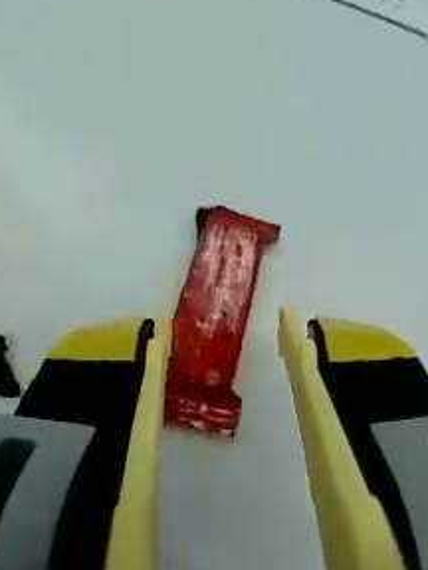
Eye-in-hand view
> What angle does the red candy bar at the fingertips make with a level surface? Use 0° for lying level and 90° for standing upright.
2°
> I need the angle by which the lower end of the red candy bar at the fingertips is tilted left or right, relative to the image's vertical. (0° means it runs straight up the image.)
10° left
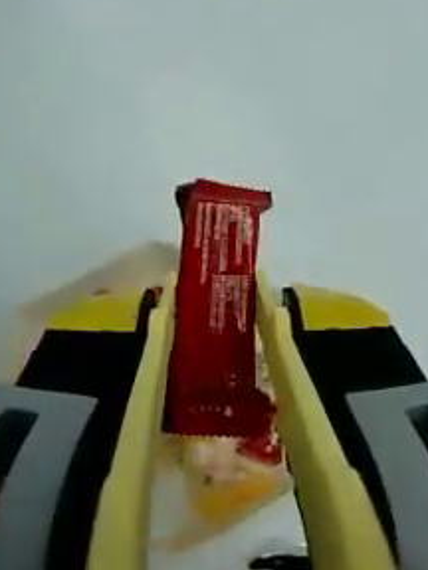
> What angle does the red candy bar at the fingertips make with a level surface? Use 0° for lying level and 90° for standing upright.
3°
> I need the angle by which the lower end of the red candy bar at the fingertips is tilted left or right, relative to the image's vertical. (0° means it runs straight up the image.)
4° left
